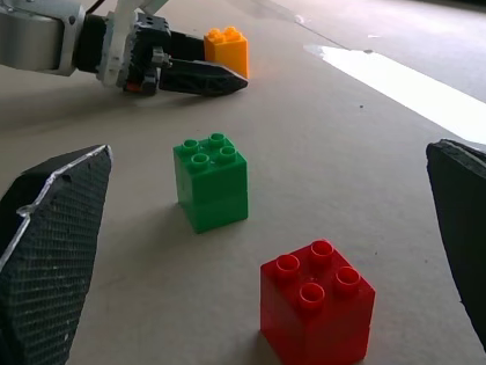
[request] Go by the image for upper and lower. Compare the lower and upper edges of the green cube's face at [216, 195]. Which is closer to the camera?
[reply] The upper edge
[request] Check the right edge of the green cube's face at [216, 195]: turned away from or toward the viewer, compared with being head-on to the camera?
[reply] Away from the viewer
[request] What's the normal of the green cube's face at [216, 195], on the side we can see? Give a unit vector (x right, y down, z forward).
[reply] x=0.40, y=0.47, z=-0.79
